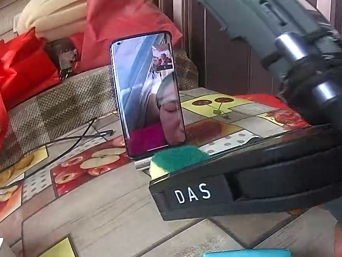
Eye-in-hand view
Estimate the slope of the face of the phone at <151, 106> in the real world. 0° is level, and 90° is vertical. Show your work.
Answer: Normal (right, down, forward): x=0.18, y=-0.10, z=-0.98
Up: x=-0.14, y=-0.94, z=-0.31
Result: 68°
